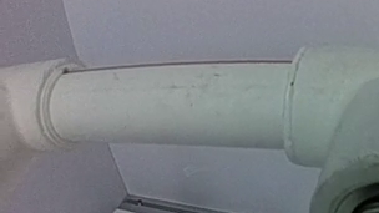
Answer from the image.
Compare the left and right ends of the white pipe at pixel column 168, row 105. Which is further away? The left end
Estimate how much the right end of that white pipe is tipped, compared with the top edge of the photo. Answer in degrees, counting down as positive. 2
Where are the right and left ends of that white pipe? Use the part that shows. column 287, row 111 and column 49, row 104
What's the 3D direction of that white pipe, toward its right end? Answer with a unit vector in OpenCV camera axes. x=0.85, y=0.05, z=-0.53
